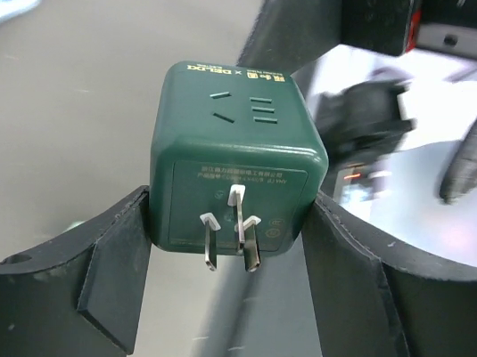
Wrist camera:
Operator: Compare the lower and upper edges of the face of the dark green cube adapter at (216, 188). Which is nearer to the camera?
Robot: upper
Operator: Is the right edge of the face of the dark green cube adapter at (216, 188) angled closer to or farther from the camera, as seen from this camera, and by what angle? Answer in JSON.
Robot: {"direction": "farther", "degrees": 2}
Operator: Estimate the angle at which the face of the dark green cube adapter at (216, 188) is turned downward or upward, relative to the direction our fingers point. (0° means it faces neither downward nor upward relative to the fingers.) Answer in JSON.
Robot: {"direction": "up", "degrees": 15}
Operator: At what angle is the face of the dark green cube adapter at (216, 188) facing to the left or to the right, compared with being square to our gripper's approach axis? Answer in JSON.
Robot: {"direction": "right", "degrees": 4}
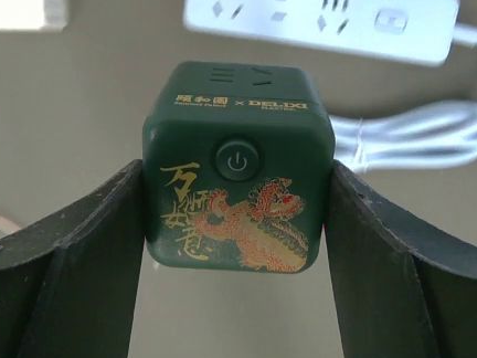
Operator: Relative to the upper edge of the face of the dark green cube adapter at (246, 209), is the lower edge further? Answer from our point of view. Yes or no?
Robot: yes
